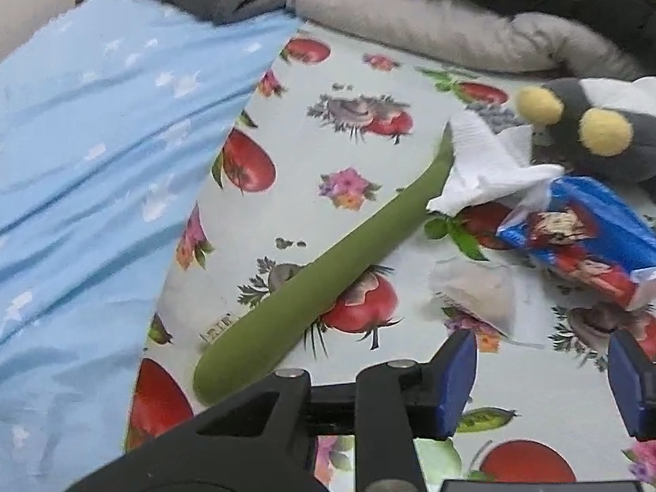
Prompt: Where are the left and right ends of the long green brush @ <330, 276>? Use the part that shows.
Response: <198, 399> and <470, 158>

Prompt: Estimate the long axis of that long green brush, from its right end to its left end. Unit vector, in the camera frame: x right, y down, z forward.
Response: (-0.65, 0.51, -0.57)

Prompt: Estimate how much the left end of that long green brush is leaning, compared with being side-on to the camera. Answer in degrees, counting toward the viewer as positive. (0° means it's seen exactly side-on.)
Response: 38

